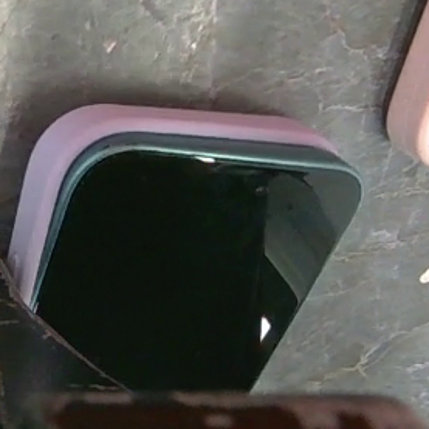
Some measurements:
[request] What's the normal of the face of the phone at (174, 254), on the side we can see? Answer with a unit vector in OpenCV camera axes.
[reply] (0.42, 0.59, -0.69)
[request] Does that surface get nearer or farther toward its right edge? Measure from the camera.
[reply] farther
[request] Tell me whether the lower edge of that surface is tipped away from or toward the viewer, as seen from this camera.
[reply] away
